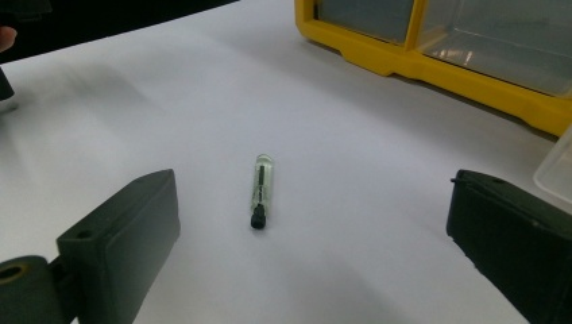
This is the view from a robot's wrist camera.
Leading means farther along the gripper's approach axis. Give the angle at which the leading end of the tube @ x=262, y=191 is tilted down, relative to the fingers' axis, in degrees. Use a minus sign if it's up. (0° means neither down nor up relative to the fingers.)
-21
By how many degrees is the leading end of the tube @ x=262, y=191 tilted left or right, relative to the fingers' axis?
1° right.
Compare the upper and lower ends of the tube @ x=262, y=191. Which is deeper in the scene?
The upper end.
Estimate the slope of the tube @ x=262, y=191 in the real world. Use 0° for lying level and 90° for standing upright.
5°.
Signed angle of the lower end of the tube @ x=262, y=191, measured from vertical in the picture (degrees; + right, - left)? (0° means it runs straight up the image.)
-7
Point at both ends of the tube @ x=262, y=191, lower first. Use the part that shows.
x=257, y=229 and x=266, y=154
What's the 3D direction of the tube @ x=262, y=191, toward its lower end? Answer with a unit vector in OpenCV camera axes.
[-0.02, 0.64, -0.77]
